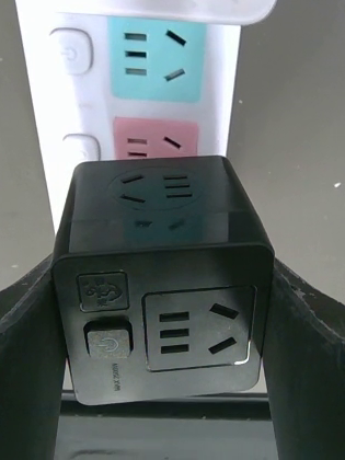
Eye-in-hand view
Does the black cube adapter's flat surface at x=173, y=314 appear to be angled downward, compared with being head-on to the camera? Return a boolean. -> True
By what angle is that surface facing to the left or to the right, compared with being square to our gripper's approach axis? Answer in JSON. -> {"direction": "right", "degrees": 6}
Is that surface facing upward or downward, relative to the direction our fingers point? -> Up.
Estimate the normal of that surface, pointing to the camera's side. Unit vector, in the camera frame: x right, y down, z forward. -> (0.09, 0.52, -0.85)
